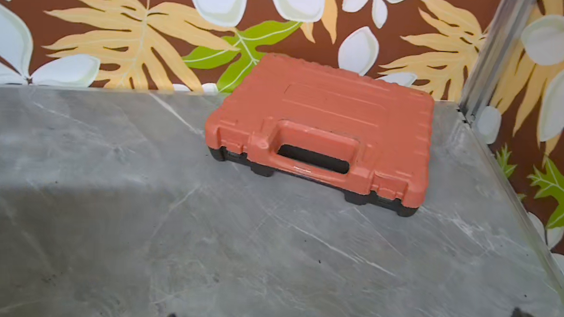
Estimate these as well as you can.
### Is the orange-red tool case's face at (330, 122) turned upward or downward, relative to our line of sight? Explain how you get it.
Normal (right, down, forward): x=0.00, y=-0.71, z=-0.71
Result: Up.

